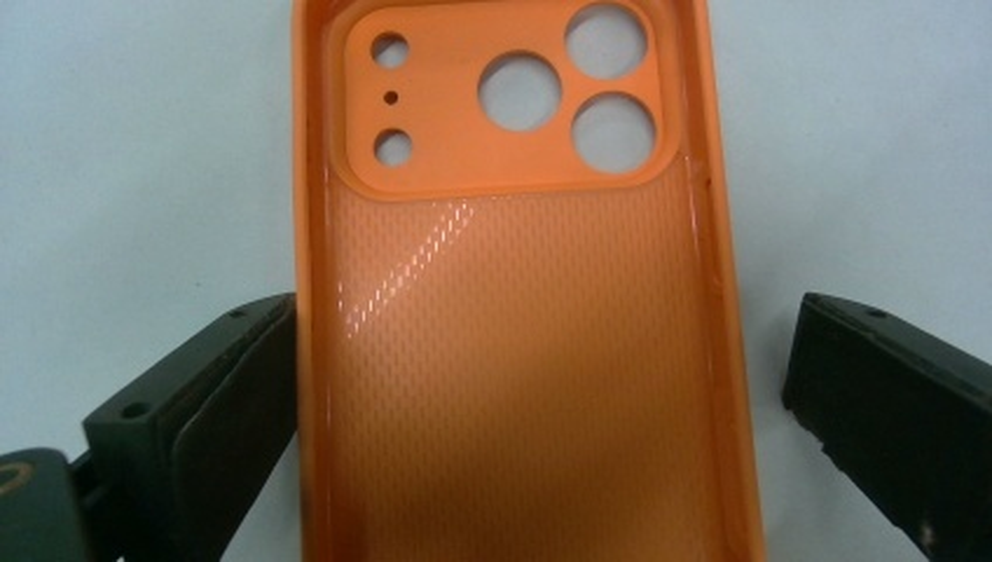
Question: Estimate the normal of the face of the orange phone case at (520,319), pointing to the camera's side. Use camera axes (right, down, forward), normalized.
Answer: [0.00, -0.08, -1.00]

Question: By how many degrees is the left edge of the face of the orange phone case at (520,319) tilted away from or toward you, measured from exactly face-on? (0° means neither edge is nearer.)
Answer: 3° toward

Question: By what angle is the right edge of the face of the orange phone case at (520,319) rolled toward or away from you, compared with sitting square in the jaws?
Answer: 0°

